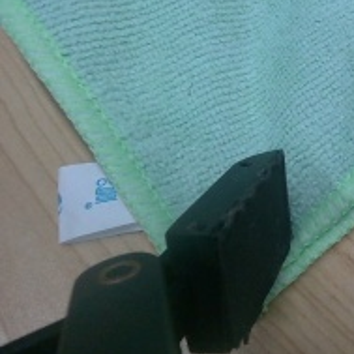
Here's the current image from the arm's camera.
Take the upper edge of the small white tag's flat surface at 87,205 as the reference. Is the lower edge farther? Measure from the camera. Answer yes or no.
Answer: No.
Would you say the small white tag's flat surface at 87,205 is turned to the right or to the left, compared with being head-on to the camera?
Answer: Left.
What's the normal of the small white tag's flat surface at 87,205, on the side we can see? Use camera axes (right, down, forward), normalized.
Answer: x=-0.47, y=-0.34, z=-0.81
